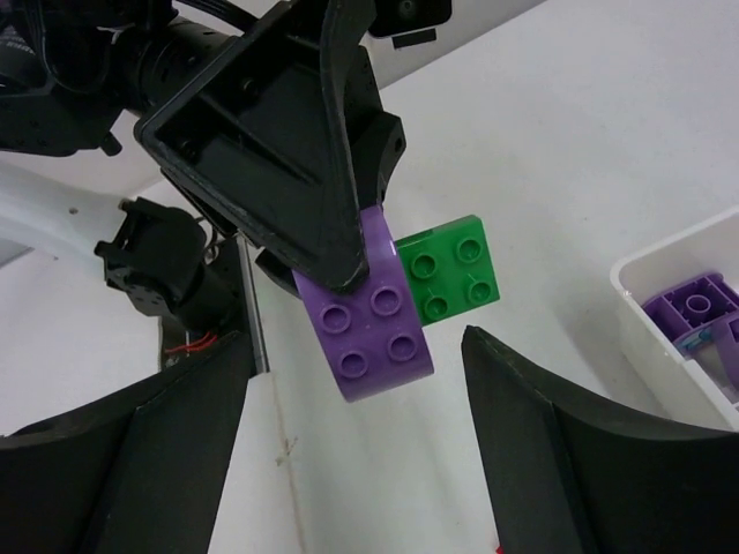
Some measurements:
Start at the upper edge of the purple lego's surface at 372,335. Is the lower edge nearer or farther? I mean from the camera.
Farther
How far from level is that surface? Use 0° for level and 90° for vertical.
57 degrees
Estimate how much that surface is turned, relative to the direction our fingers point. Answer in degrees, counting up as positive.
30
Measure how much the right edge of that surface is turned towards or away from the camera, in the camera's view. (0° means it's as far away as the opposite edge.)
Away from the camera by 2 degrees
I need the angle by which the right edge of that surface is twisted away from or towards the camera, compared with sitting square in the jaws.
Away from the camera by 2 degrees
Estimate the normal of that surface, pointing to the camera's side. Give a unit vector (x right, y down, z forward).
x=0.02, y=0.34, z=-0.94
